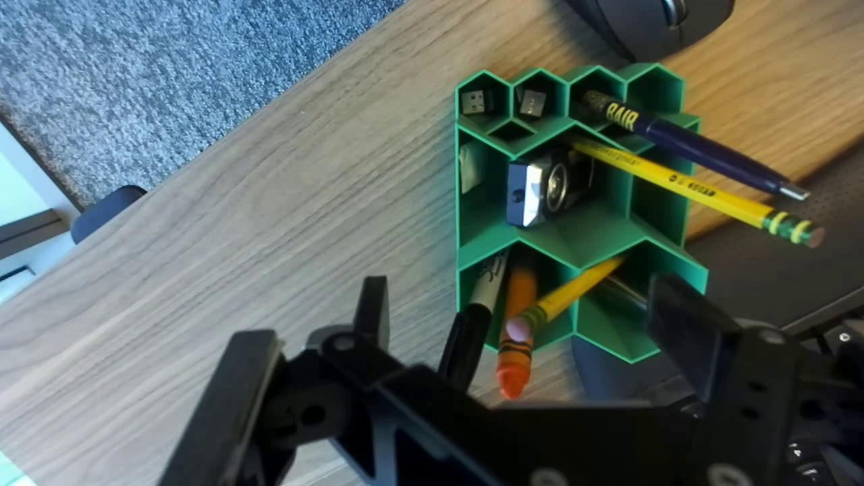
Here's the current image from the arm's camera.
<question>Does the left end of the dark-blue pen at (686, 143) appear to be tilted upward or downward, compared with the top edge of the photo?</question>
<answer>Up</answer>
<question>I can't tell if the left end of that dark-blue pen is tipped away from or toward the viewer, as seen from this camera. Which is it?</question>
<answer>Away</answer>
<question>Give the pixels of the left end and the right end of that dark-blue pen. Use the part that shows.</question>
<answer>(583, 97) and (806, 197)</answer>
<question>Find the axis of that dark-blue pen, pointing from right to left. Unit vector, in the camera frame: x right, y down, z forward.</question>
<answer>x=-0.38, y=-0.51, z=0.77</answer>
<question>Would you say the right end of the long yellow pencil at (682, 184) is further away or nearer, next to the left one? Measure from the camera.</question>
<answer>Nearer</answer>
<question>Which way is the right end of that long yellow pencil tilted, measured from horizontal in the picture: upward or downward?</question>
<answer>Down</answer>
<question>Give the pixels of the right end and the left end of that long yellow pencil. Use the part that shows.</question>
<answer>(822, 241) and (567, 137)</answer>
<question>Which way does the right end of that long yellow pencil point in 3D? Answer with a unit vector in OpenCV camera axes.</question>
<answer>x=0.38, y=0.42, z=-0.82</answer>
